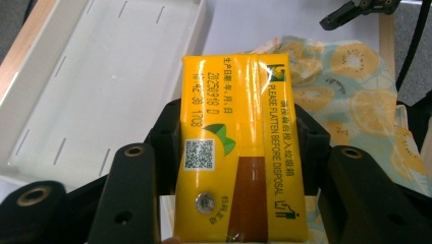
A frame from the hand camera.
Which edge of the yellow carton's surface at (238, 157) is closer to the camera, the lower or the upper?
the lower edge

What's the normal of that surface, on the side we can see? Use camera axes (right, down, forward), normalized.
x=-0.03, y=-0.29, z=-0.96

